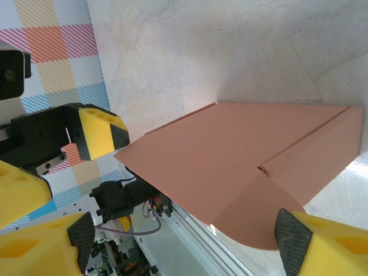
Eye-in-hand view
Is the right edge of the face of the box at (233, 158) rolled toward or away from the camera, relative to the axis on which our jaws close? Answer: toward the camera
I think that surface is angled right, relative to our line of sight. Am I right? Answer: no
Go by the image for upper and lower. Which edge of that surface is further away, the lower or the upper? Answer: the upper edge
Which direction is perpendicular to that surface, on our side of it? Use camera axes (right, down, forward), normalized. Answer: (-0.26, -0.89, -0.36)
